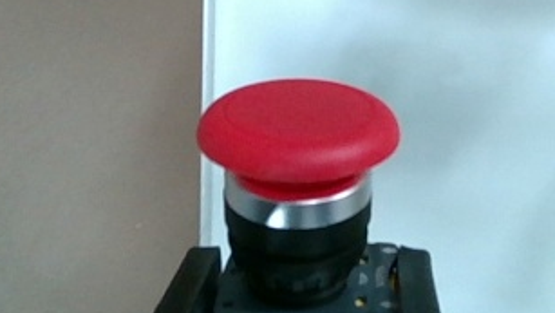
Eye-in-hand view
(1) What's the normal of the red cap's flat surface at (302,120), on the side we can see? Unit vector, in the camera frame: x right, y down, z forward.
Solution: x=0.01, y=-0.85, z=-0.53
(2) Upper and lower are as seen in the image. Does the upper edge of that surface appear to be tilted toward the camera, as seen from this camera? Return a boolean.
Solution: False
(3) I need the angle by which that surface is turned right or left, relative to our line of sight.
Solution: Right by 3°.
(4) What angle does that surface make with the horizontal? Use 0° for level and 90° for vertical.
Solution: 89°.
